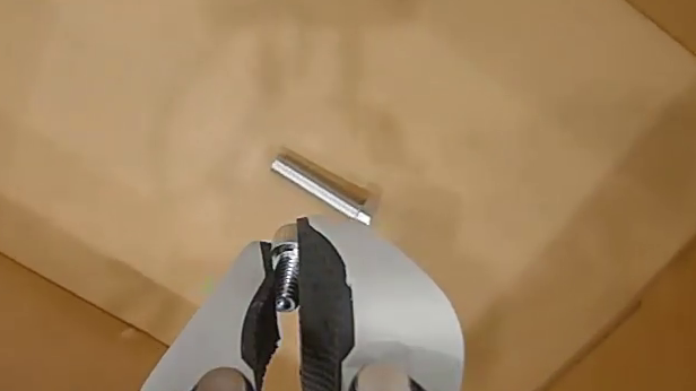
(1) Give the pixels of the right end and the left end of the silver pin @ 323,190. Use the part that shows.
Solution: 371,222 and 274,158
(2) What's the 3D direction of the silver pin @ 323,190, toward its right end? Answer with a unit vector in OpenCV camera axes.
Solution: [0.84, 0.55, 0.03]
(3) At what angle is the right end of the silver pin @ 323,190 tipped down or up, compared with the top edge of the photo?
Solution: down by 33°
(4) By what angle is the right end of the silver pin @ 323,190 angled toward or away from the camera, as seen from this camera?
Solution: 0°
